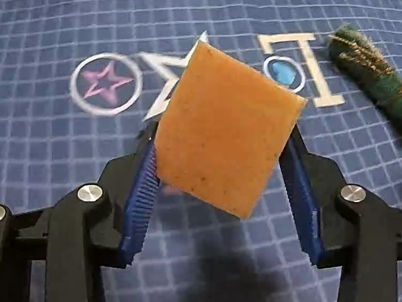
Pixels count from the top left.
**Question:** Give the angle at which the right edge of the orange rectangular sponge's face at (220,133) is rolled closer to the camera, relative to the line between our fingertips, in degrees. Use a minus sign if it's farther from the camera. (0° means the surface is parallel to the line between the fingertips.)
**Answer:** 12

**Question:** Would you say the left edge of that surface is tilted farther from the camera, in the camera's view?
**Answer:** yes

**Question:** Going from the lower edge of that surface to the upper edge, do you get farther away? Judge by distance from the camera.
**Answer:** no

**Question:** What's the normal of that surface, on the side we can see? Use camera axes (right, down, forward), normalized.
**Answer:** x=-0.26, y=0.18, z=-0.95

